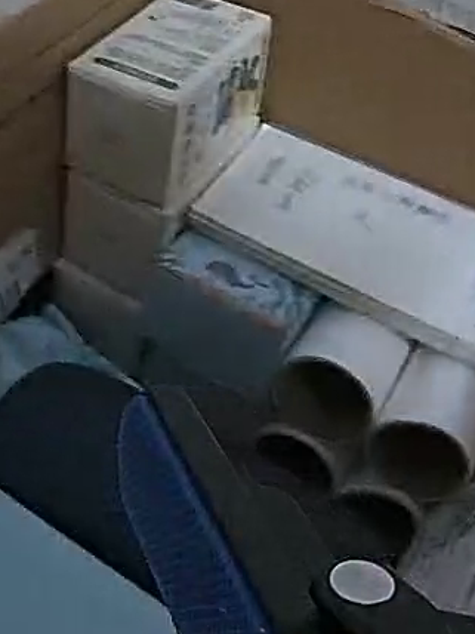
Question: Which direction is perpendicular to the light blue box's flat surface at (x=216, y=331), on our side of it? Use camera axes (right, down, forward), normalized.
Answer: x=-0.53, y=0.50, z=-0.68

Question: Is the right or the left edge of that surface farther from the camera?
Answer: The left edge

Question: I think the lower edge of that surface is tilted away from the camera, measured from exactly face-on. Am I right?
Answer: Yes

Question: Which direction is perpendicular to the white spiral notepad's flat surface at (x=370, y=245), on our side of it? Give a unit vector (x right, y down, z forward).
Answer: x=0.16, y=-0.57, z=-0.80

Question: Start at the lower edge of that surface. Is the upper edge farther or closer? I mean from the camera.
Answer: Farther

